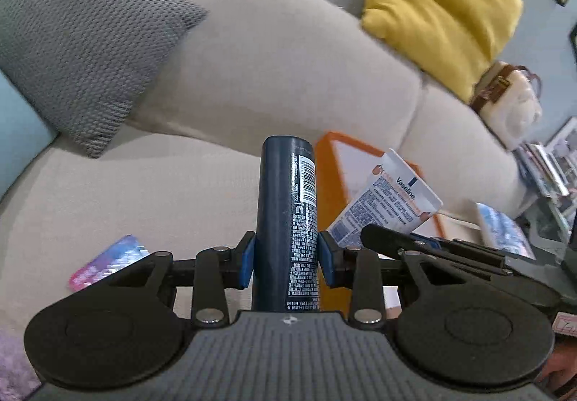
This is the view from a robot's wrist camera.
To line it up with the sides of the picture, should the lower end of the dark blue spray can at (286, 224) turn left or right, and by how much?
turn it 2 degrees right
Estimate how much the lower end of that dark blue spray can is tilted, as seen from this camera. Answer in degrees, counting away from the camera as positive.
-16
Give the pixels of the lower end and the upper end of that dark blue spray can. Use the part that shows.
(284, 312) and (289, 135)
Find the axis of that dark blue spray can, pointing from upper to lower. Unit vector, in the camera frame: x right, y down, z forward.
x=-0.02, y=0.94, z=-0.33
